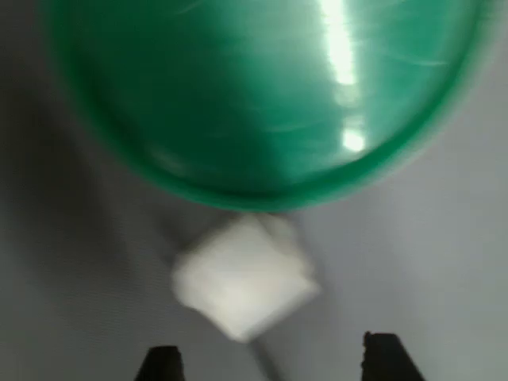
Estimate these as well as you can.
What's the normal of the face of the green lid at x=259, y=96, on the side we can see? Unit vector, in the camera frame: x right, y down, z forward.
x=0.07, y=0.41, z=-0.91

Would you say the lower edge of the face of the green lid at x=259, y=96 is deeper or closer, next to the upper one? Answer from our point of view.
deeper

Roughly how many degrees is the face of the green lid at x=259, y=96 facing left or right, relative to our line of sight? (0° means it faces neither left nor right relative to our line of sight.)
right by 5 degrees

